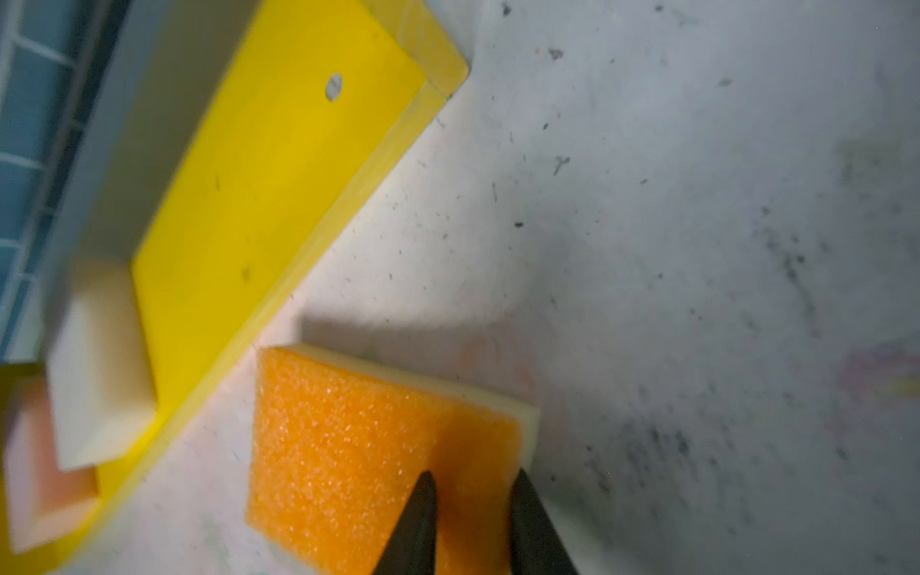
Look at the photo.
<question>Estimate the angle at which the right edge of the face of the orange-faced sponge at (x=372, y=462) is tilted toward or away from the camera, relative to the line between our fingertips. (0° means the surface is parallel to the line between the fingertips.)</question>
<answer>toward by 27°</answer>
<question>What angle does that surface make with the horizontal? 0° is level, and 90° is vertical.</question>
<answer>1°</answer>
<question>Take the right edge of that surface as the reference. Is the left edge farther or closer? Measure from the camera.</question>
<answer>farther</answer>
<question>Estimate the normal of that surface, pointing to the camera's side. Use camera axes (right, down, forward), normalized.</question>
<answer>(-0.47, -0.06, -0.88)</answer>
